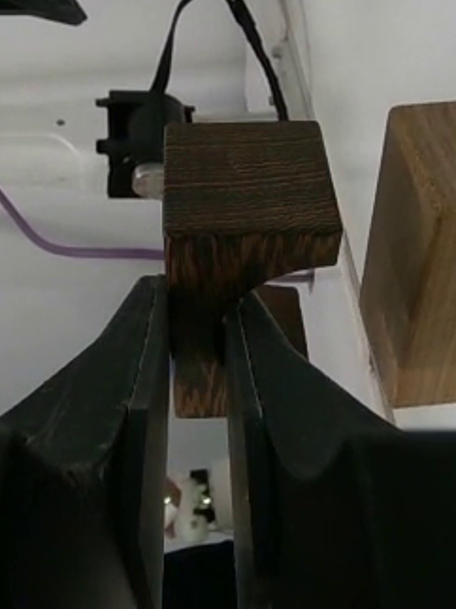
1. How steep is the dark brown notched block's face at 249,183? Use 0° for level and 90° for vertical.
88 deg
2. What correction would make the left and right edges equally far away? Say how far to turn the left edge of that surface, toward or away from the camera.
turn it toward the camera by 1 deg
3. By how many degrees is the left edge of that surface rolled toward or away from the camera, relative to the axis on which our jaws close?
away by 3 deg
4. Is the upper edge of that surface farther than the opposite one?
yep
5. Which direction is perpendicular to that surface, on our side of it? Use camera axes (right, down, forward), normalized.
[-0.03, -0.63, -0.78]
